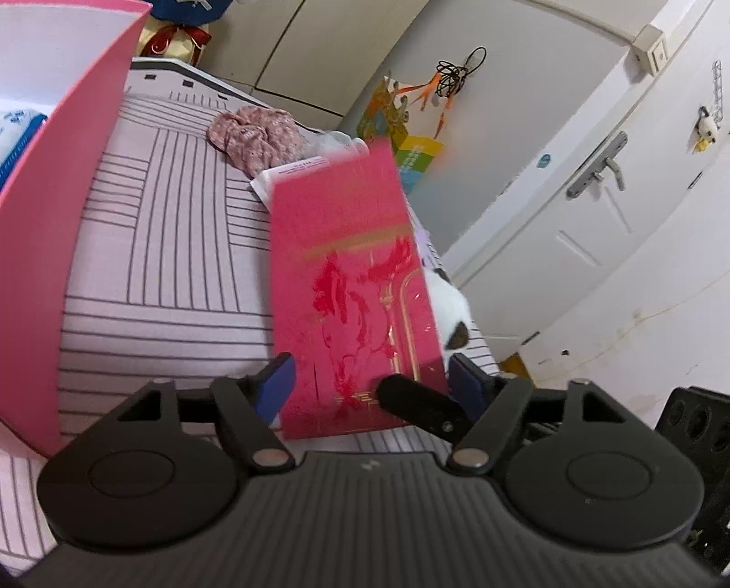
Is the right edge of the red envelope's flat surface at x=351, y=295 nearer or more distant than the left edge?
Nearer.

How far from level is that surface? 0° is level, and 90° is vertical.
55°.

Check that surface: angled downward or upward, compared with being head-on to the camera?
Up.

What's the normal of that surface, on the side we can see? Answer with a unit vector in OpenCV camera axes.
x=-0.23, y=-0.33, z=-0.92

